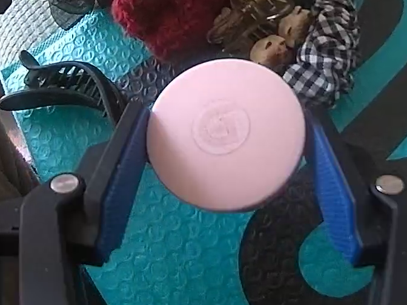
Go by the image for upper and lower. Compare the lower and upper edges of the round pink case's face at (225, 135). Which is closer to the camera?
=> lower
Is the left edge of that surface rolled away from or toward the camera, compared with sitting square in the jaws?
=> away
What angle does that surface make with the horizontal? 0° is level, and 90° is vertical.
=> 8°
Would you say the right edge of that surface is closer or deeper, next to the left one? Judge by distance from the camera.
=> closer
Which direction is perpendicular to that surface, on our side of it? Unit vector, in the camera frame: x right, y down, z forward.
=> (-0.19, -0.18, -0.97)
